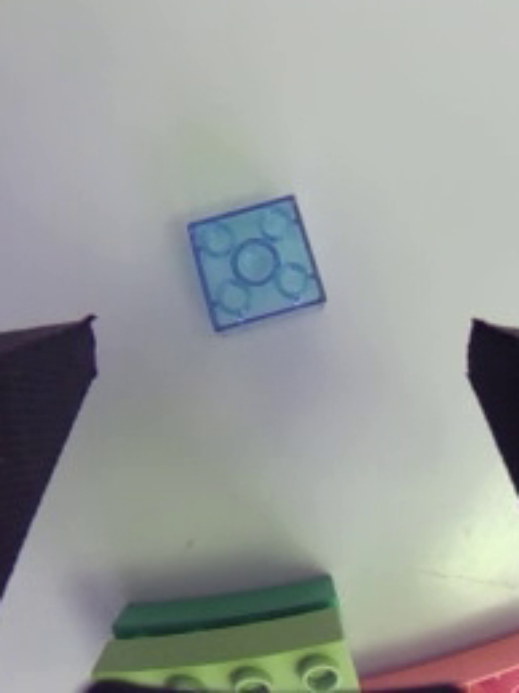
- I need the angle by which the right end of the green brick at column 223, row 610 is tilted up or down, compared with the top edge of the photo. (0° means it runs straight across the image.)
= up by 8°
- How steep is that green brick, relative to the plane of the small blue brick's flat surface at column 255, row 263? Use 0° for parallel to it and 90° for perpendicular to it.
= 3°
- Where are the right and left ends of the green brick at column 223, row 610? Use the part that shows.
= column 334, row 589 and column 111, row 622
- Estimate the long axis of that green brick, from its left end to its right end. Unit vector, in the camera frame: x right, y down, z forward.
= x=0.98, y=-0.21, z=-0.01
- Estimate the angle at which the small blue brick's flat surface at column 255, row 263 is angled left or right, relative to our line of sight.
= left by 5°
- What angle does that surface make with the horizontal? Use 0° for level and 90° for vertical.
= 1°
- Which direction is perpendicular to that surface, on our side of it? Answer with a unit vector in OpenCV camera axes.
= x=-0.07, y=-0.05, z=-1.00
